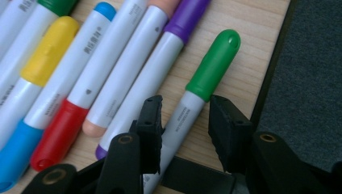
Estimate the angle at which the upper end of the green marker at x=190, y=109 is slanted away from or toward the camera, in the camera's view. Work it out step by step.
Ends: upper x=232, y=30; lower x=146, y=189
Axis, lower to upper (right, down, forward): (0.47, -0.88, -0.06)
Result: 5° toward
